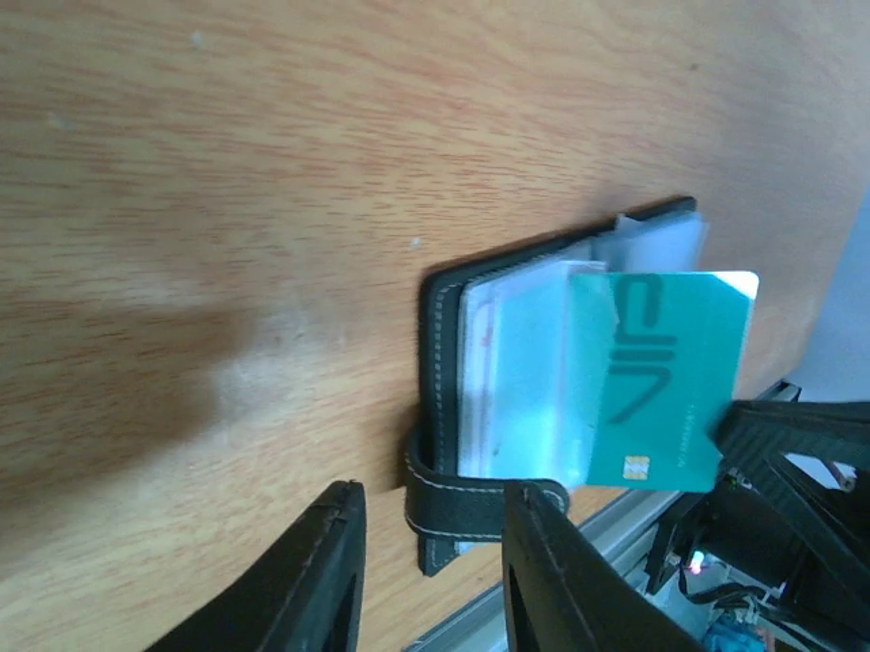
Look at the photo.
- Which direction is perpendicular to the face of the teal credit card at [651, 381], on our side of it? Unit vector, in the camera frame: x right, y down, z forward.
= (-0.13, 0.42, -0.90)
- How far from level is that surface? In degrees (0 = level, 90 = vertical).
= 51°
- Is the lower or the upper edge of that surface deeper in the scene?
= lower
